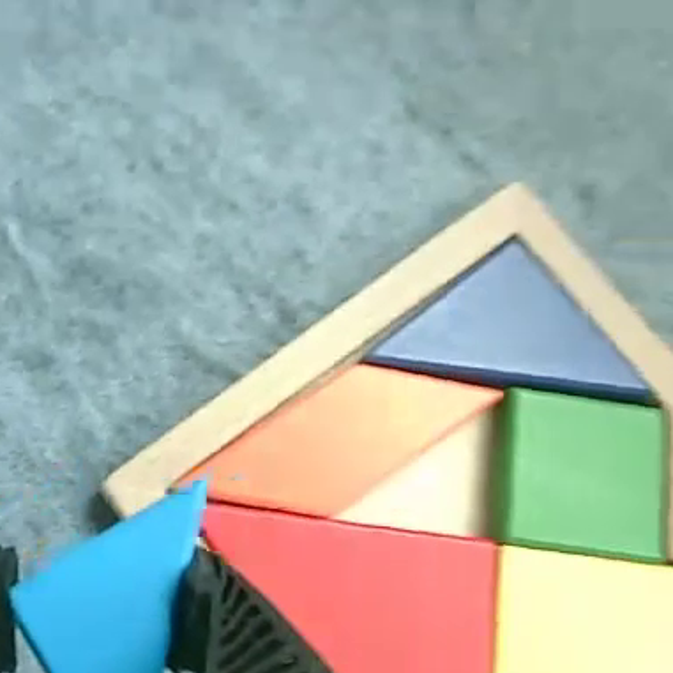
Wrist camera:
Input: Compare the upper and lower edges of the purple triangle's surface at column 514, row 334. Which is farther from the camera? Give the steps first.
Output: Normal (right, down, forward): (0.31, -0.37, -0.88)
Result: Upper.
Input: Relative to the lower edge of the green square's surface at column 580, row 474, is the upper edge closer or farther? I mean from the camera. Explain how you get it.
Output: Normal (right, down, forward): (0.31, -0.34, -0.89)
Result: Farther.
